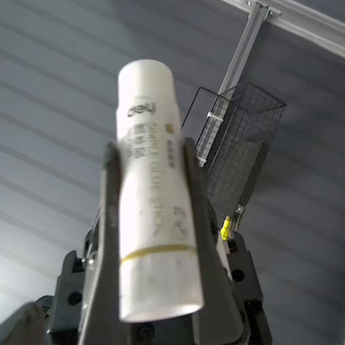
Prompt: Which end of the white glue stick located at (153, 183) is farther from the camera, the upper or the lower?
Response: upper

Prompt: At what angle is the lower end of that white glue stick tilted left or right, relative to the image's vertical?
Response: right by 4 degrees

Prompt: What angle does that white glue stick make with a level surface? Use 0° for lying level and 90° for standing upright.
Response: 29 degrees

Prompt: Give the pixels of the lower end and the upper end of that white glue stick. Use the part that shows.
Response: (163, 319) and (143, 59)

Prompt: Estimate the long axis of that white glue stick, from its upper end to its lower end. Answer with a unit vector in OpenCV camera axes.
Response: x=0.11, y=0.90, z=-0.42

